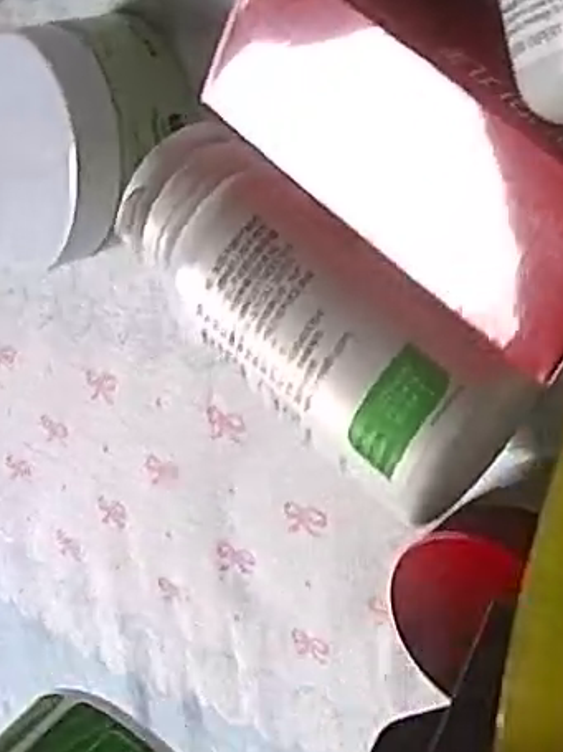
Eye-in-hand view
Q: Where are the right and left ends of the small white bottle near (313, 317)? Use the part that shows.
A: (488, 468) and (145, 160)
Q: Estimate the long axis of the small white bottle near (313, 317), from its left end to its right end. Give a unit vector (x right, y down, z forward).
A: x=0.68, y=0.61, z=-0.40
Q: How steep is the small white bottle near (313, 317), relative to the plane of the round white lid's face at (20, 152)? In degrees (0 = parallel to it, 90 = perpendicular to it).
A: 2°
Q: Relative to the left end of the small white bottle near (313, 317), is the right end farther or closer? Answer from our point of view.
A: closer
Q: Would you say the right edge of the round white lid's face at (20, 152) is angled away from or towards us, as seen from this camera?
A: towards
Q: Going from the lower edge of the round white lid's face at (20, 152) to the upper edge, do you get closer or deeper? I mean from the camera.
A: closer
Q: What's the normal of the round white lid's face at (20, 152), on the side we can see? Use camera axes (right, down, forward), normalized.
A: x=-0.66, y=0.34, z=-0.67
